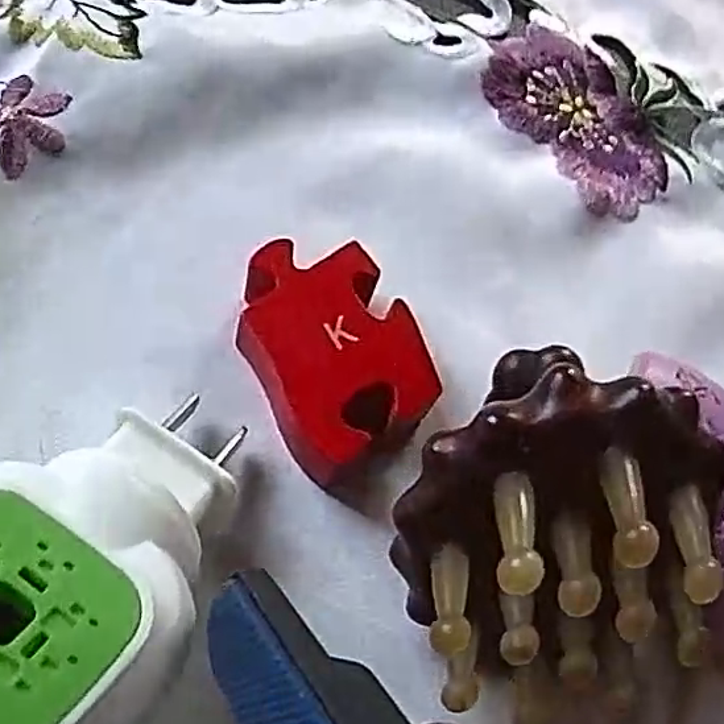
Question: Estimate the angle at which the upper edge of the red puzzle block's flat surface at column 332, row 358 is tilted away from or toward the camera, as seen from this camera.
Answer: Away from the camera by 26°

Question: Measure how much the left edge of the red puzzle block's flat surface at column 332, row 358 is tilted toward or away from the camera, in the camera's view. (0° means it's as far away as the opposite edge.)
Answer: Toward the camera by 12°

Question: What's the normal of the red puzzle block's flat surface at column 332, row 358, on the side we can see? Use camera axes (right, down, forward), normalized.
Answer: [0.23, -0.42, -0.88]

